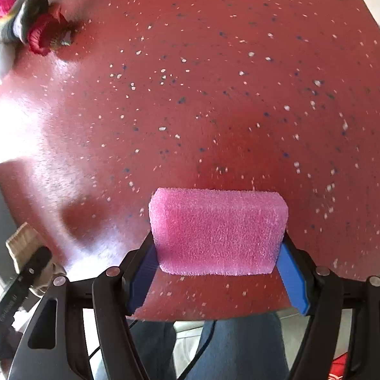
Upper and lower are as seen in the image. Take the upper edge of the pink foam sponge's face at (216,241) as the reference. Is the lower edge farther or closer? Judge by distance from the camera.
Farther.
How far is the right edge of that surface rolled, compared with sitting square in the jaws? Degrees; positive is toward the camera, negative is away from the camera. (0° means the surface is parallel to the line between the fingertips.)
0
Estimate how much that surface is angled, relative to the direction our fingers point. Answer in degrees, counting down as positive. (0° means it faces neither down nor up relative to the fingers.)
2
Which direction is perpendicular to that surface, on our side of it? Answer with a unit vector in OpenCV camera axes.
[-0.13, 0.33, -0.94]
